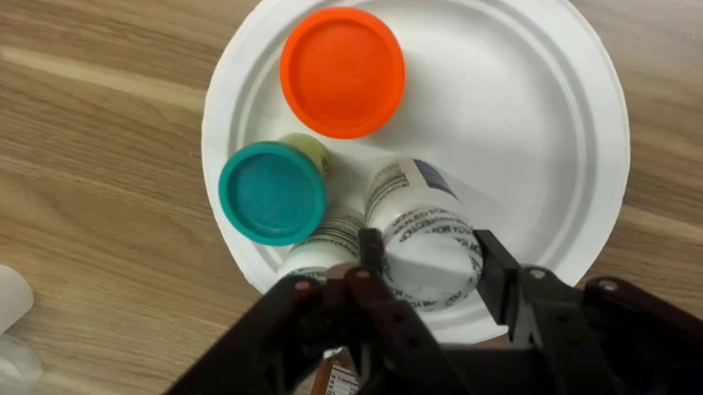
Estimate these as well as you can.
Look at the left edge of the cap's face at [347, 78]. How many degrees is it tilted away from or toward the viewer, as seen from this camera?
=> away from the viewer by 12°
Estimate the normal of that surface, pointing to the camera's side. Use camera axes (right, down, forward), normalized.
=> [-0.19, 0.37, -0.91]
